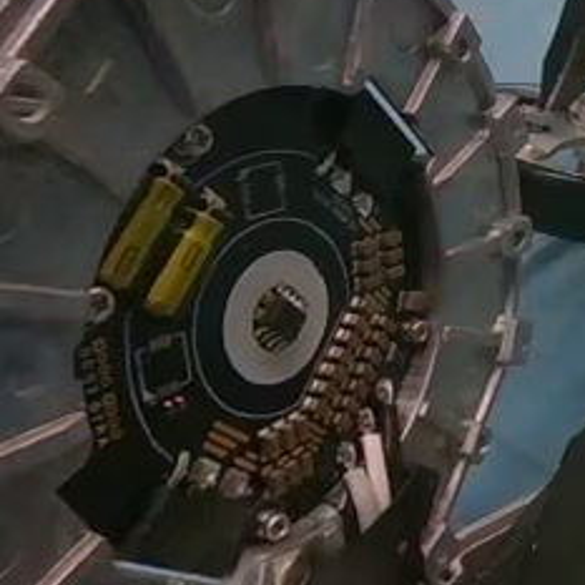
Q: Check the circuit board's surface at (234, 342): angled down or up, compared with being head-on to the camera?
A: down
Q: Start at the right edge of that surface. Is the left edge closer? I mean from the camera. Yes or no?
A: yes
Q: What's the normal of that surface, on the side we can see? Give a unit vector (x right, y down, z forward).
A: (0.71, 0.14, -0.69)
